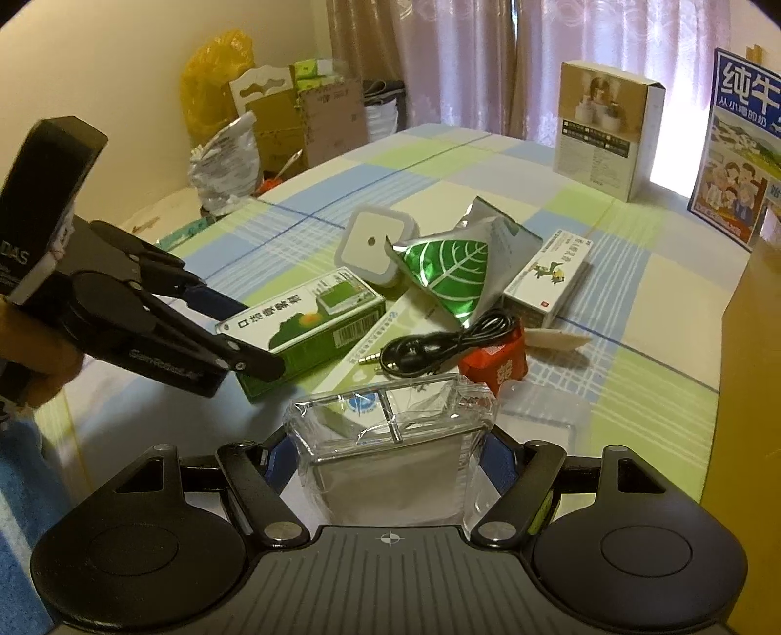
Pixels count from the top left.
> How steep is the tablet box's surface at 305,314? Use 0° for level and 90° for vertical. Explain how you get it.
Normal (right, down, forward): (-0.02, -0.74, -0.67)
Up: (-0.08, -0.73, -0.68)
Result: 4 degrees.
